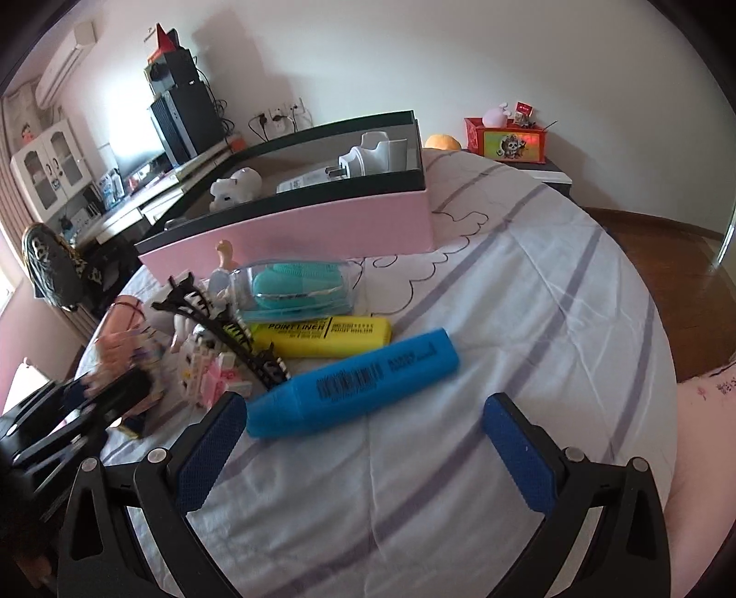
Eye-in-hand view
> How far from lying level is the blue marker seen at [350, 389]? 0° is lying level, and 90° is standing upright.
2 degrees
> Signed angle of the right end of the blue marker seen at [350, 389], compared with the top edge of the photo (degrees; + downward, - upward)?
-21
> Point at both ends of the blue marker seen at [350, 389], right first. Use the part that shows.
[453, 345] and [245, 427]
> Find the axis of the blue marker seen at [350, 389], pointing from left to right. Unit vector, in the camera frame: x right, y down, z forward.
(0.92, -0.36, 0.11)
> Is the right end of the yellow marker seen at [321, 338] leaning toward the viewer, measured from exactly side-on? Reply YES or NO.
YES
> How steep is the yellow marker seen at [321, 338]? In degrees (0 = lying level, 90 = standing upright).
2 degrees
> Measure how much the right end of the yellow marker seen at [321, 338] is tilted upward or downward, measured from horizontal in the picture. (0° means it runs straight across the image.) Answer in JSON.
{"direction": "up", "degrees": 2}
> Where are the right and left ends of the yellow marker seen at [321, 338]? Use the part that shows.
[391, 335] and [252, 339]
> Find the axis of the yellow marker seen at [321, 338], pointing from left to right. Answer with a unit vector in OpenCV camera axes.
(0.98, -0.06, -0.18)
